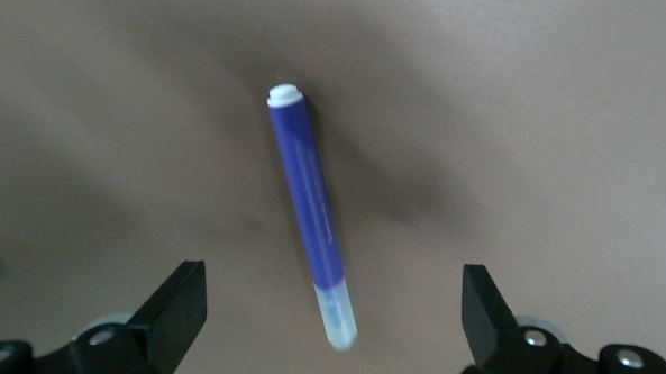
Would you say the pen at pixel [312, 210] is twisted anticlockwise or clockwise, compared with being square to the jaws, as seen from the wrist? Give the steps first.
Ends: lower [346, 349]; upper [282, 84]
Axis, upper to lower (right, down, forward): [0.20, 0.87, 0.44]
Fingers: [0.07, -0.26, 0.96]
Result: anticlockwise
